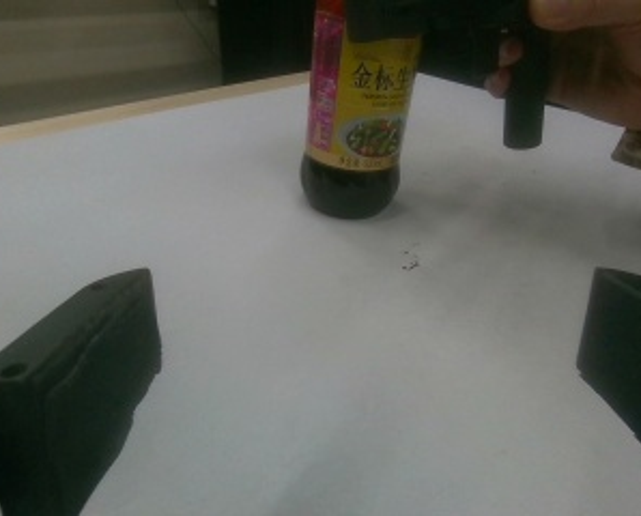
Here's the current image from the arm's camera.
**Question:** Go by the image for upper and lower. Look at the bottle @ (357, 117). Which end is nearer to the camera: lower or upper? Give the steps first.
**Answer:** Ends: lower (344, 218); upper (372, 2)
Axis, upper to lower (right, down, forward): x=-0.09, y=0.83, z=0.55
Result: The upper end

